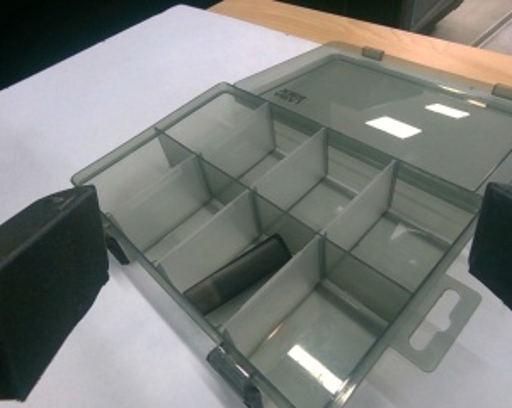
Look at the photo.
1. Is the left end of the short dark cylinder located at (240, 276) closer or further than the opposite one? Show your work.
Ends: left (192, 306); right (286, 246)
Axis, right to left (right, down, forward): (-0.81, 0.46, -0.36)
Result: closer
